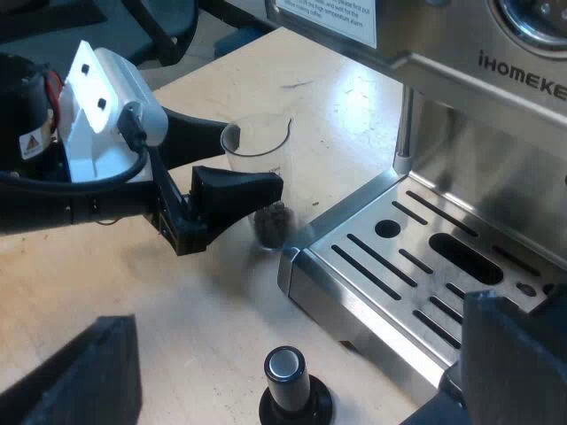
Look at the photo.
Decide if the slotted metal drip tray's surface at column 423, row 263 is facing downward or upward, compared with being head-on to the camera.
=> upward
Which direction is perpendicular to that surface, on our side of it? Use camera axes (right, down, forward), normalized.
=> x=-0.13, y=-0.69, z=-0.71
